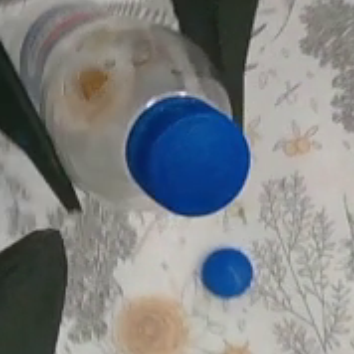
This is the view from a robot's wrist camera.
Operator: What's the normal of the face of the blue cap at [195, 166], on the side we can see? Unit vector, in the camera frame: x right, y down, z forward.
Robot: (0.25, 0.24, -0.94)
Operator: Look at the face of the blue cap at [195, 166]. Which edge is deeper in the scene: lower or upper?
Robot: lower
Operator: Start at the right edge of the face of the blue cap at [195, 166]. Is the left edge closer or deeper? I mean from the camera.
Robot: closer
